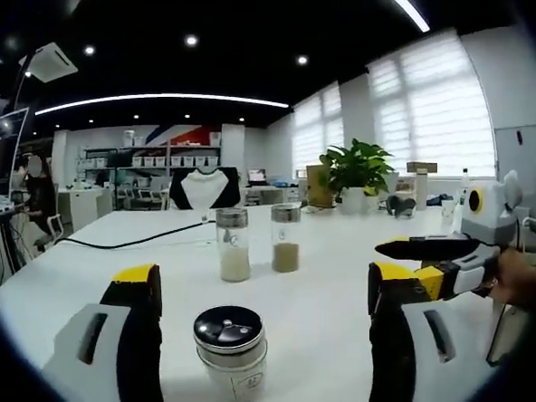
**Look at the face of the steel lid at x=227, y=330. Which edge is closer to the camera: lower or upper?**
lower

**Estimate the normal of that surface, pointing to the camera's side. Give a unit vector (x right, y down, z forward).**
[0.00, -0.99, -0.12]

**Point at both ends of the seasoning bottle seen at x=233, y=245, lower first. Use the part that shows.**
x=236, y=282 and x=232, y=208

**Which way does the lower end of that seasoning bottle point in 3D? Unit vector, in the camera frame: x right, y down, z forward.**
[0.01, 0.99, 0.13]

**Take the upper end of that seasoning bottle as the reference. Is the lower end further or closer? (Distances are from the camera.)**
further

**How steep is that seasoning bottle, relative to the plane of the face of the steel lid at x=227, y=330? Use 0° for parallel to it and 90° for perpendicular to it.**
89°

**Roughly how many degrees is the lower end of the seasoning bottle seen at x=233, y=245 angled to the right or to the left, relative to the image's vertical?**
right by 3°

